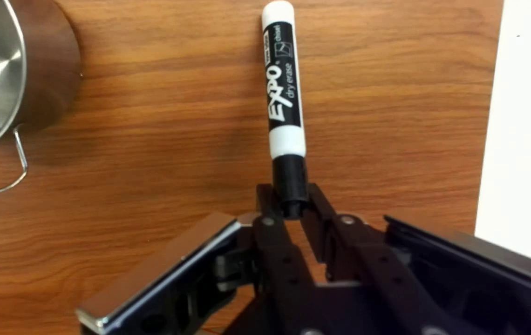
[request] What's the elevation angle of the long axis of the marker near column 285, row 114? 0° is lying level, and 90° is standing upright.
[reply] 36 deg.
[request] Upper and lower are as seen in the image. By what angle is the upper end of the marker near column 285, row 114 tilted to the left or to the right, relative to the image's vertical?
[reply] 3 deg to the left.
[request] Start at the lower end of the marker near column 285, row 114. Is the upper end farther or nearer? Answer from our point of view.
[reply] Farther.
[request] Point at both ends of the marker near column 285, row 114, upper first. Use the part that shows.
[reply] column 278, row 0 and column 292, row 218
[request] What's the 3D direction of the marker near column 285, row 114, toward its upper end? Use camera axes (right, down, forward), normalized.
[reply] [-0.03, -0.94, 0.34]
